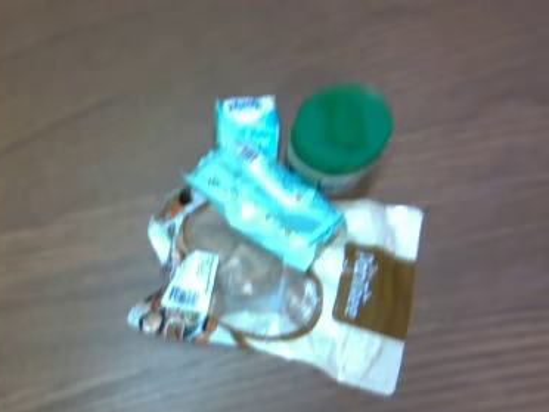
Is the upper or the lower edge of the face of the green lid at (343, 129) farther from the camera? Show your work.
Normal (right, down, forward): (0.01, -0.29, -0.96)
Result: Upper.
